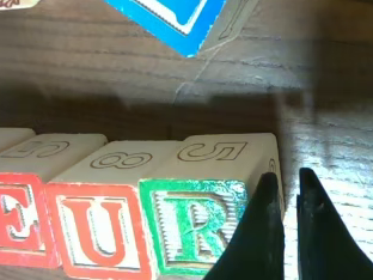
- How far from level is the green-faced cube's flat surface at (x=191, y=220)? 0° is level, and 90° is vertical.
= 2 degrees
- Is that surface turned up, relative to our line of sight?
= no
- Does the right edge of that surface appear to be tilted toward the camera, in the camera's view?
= yes
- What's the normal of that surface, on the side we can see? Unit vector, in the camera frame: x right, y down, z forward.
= x=-0.40, y=0.35, z=-0.85
